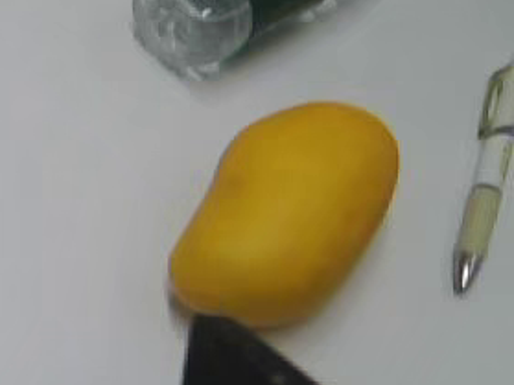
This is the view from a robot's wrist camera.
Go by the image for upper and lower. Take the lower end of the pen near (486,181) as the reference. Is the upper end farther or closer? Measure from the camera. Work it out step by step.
Ends: upper (509,65); lower (463,295)
Axis, lower to upper (right, down, forward): x=0.27, y=-0.74, z=0.61
Result: farther
